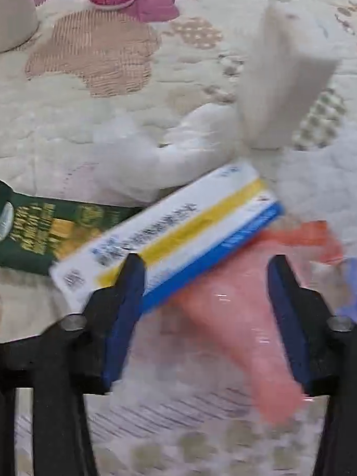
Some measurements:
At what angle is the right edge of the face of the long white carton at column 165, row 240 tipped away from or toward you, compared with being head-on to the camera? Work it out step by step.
Normal (right, down, forward): (0.16, -0.31, -0.94)
Result: away from me by 7°

